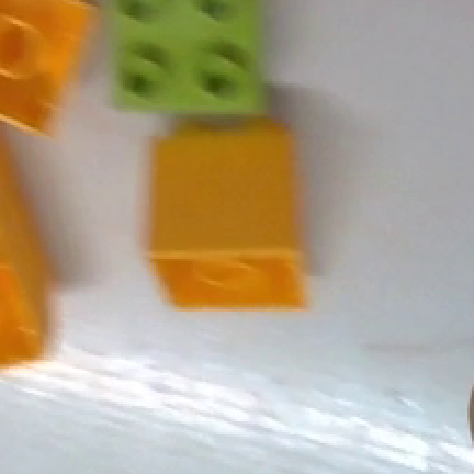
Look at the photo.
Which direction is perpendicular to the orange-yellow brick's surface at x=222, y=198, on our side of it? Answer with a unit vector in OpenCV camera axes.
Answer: [-0.13, -0.44, -0.89]
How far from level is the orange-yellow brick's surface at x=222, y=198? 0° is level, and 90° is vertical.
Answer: 44 degrees
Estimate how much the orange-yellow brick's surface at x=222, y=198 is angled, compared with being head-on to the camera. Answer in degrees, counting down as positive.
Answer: -29
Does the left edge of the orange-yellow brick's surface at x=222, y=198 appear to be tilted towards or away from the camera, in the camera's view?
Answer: away
